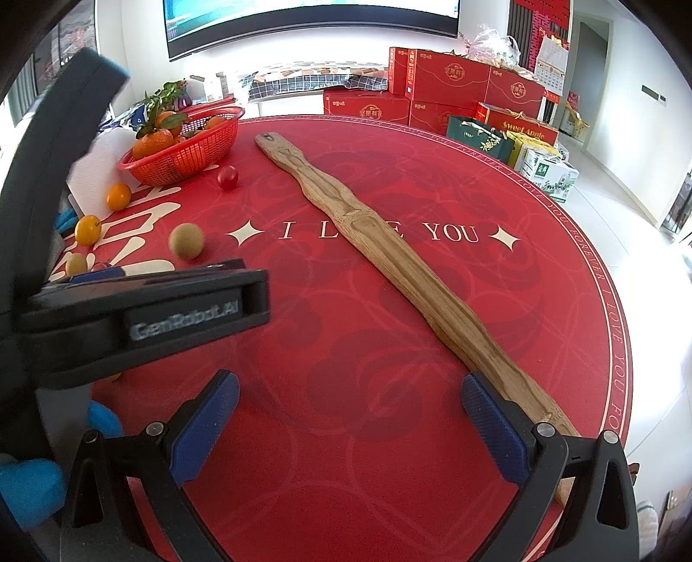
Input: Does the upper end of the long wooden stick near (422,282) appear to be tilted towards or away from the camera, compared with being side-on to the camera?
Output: Away
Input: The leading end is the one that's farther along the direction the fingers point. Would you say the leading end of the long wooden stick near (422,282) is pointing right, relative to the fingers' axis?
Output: No
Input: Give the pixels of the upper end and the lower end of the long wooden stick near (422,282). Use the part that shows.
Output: (256,136) and (565,447)
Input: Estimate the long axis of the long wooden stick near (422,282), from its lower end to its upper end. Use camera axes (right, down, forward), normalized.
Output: [-0.54, -0.65, 0.54]
